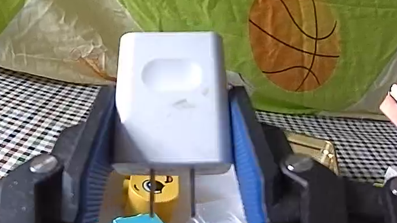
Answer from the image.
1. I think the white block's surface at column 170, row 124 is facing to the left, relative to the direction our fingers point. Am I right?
Yep
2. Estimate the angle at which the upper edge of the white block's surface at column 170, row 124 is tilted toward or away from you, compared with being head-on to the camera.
Away from me by 8 degrees
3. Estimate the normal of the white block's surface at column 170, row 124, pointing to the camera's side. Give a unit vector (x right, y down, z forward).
x=-0.02, y=-0.18, z=-0.98
